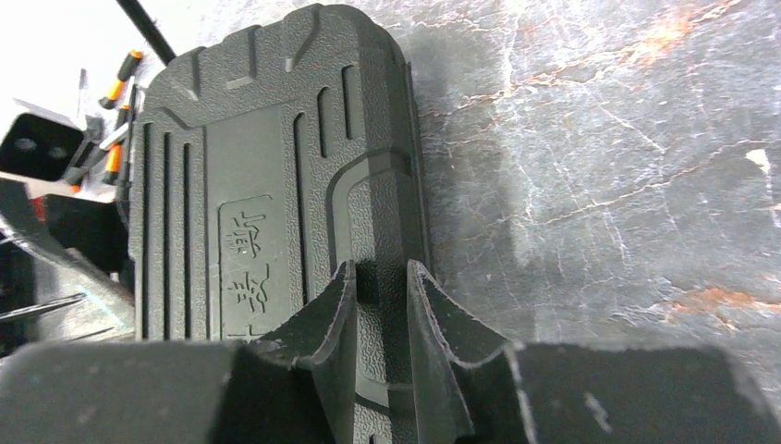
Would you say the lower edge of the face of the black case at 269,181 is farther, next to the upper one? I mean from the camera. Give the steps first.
Normal (right, down, forward): x=-0.44, y=-0.09, z=-0.89
Result: No.
